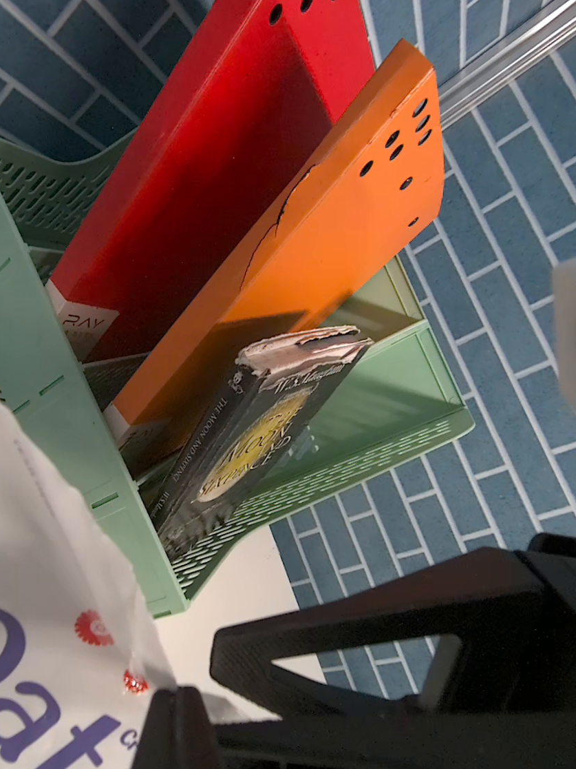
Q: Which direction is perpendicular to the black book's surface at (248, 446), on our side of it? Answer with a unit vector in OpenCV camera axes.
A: x=0.70, y=0.67, z=-0.27
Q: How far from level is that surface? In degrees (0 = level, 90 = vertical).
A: 66 degrees
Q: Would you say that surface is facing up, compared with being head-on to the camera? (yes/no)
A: No
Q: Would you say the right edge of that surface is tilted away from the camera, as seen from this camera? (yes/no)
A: Yes
